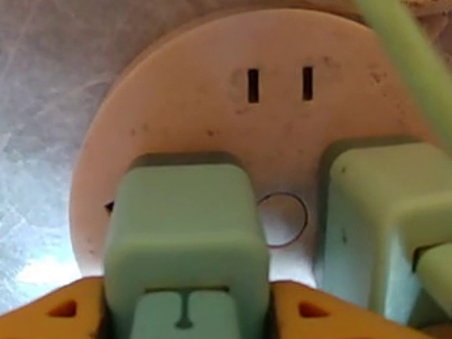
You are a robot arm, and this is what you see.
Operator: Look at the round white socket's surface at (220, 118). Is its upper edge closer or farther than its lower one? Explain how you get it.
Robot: Normal (right, down, forward): (0.06, 0.27, -0.96)
Result: Closer
